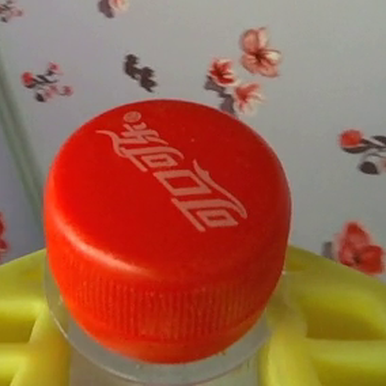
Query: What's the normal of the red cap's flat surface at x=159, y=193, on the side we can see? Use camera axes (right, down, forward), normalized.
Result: x=0.07, y=-0.66, z=-0.75
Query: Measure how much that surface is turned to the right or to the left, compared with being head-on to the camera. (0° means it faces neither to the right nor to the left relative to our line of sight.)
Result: 2 degrees right.
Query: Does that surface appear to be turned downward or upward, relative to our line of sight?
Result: Up.
